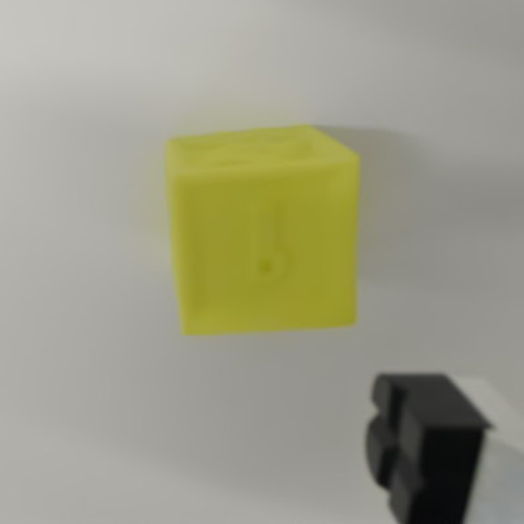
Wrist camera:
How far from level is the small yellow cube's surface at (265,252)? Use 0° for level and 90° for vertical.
1°
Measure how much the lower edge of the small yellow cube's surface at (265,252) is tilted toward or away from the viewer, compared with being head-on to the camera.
Away from the viewer by 19°
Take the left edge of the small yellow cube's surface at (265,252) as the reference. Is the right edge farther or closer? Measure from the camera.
Farther
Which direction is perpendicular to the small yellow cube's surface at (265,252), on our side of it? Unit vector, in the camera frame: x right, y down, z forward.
[0.21, 0.34, -0.92]
